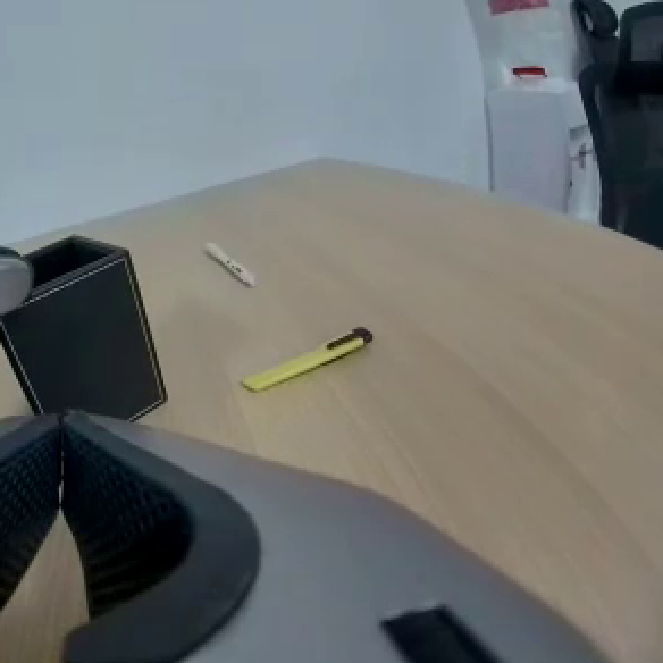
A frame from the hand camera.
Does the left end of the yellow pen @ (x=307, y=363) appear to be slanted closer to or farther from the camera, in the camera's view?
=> closer to the camera
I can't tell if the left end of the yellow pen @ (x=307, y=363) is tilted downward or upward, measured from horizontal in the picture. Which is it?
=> downward
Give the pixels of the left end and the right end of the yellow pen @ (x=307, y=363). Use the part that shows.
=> (x=243, y=389) and (x=371, y=332)
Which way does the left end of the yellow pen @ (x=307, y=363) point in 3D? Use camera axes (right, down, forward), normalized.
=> (-0.81, 0.38, -0.44)
